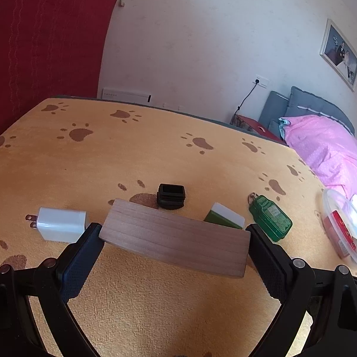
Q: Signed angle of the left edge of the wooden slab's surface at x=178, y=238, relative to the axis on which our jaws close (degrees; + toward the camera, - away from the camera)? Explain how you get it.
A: Normal (right, down, forward): [0.02, -0.56, -0.83]
Line between the fingertips: [1.00, 0.01, 0.04]
Result: -1
